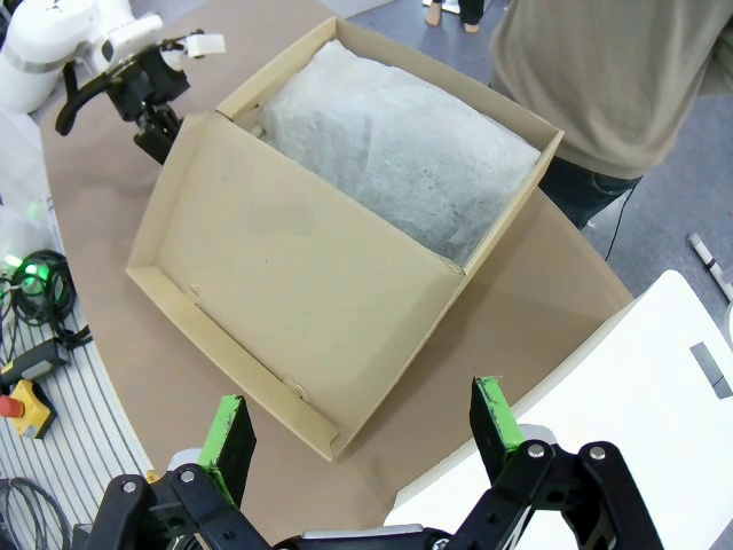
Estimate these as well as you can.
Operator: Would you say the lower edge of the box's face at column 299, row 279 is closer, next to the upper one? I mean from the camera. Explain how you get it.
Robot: Normal (right, down, forward): (-0.38, 0.15, -0.91)
Result: no
